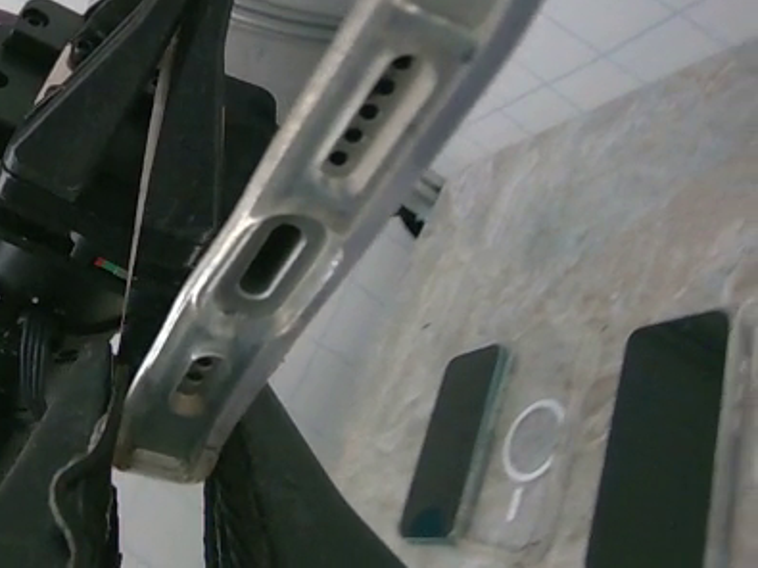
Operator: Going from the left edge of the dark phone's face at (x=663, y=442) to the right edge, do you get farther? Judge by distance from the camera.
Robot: no
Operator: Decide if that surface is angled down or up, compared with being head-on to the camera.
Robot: up
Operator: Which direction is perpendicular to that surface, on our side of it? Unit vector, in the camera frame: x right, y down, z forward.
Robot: (-0.80, -0.51, -0.33)
